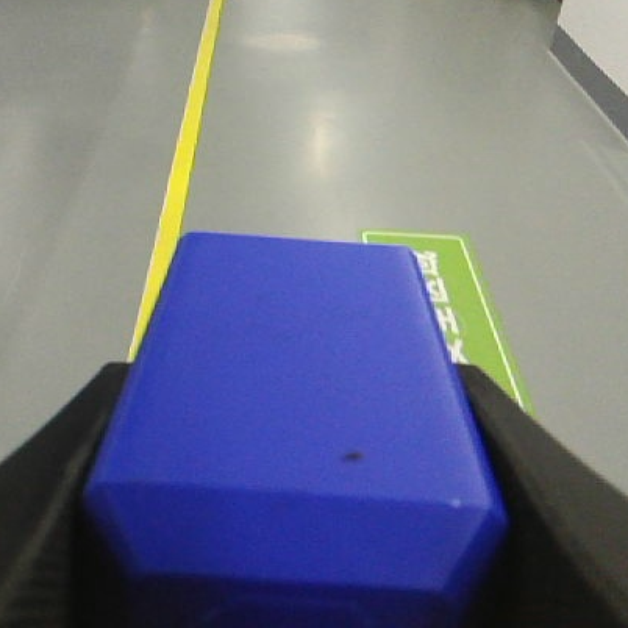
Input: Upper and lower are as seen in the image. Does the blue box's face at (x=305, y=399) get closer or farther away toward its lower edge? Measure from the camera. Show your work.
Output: Normal (right, down, forward): (0.06, -0.87, -0.49)
Result: Closer.
